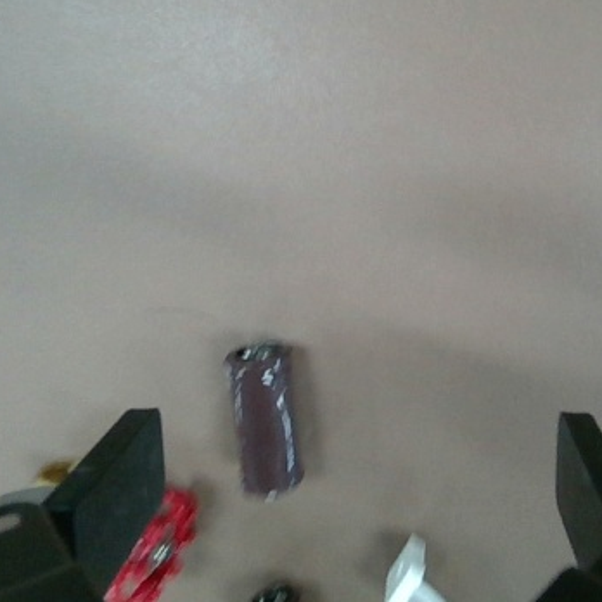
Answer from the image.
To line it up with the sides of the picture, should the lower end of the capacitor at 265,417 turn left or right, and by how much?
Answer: Turn it 6° left.
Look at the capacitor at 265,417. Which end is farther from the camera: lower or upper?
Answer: Lower.
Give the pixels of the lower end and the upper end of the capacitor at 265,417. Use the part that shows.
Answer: 274,497 and 256,342
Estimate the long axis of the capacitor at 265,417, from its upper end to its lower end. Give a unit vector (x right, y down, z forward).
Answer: [0.11, 0.98, 0.19]
